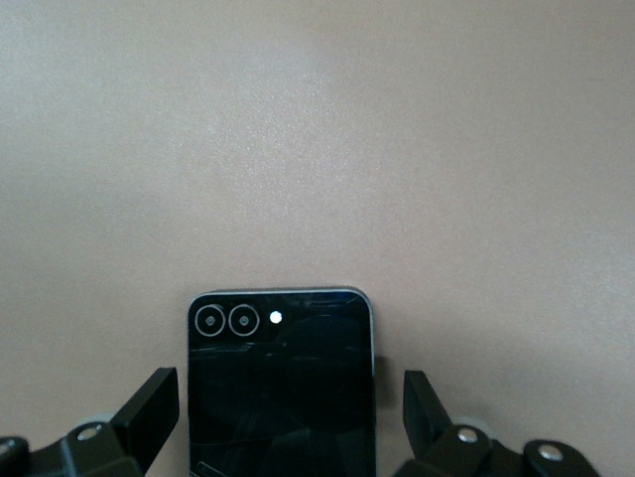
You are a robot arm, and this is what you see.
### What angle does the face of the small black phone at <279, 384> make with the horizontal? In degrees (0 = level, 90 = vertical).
5°.

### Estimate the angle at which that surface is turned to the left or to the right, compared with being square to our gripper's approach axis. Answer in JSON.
{"direction": "right", "degrees": 1}

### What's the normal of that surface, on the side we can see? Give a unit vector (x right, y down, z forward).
[0.02, -0.06, -1.00]

